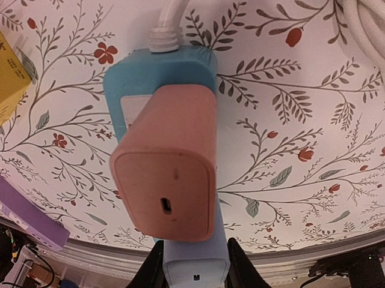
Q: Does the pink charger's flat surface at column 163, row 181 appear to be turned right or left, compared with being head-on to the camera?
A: left
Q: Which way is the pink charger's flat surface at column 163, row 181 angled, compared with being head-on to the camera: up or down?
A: down
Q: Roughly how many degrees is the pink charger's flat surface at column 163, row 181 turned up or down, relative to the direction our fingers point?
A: down by 9°
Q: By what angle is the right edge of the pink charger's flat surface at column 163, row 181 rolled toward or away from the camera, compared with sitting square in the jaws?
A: toward the camera by 7°
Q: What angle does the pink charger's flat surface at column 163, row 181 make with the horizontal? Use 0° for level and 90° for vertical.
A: 2°
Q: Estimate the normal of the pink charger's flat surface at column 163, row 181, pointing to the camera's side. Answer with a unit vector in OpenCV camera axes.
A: [-0.11, 0.56, -0.82]
